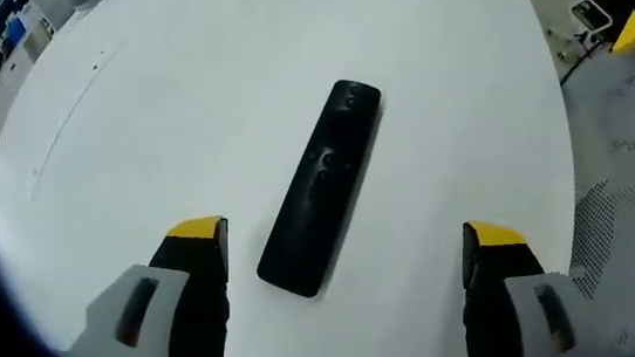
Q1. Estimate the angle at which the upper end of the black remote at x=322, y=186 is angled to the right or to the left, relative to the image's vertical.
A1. Right by 21°.

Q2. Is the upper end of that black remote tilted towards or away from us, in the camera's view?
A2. Away.

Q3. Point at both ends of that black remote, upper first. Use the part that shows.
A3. x=361, y=82 and x=283, y=288

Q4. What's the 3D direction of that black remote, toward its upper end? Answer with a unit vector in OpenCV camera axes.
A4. (0.35, -0.90, 0.25)

